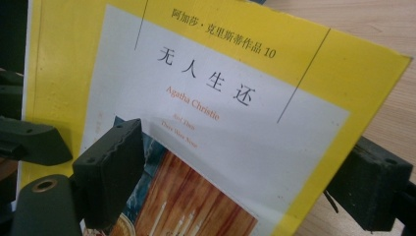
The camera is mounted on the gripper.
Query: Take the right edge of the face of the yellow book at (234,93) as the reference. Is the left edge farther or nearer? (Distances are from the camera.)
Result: farther
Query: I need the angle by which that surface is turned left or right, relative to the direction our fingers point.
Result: 24 deg left
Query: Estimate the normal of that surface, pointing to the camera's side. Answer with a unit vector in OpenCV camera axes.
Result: (-0.40, 0.13, -0.91)
